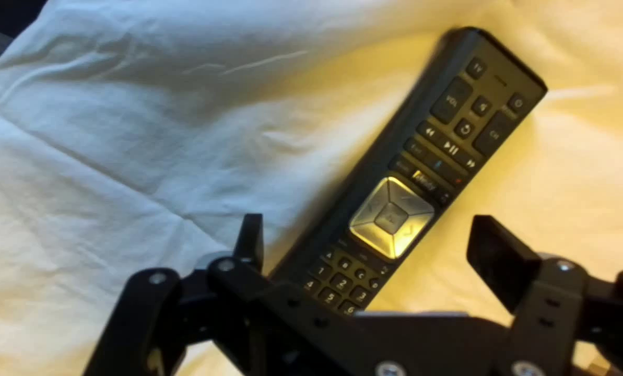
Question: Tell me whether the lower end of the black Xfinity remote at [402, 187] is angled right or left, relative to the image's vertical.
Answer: Left

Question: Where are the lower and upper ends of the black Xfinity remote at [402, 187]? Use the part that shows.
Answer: [309, 310] and [511, 46]

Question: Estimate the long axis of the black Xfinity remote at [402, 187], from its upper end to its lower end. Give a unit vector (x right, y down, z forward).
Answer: [-0.59, 0.80, 0.07]

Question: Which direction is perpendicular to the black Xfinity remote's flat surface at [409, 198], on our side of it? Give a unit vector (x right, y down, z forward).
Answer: [0.12, 0.17, -0.98]

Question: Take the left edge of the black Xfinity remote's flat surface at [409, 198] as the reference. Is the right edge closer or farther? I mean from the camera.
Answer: Farther

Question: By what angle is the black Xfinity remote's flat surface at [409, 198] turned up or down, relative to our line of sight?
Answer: 12 degrees down

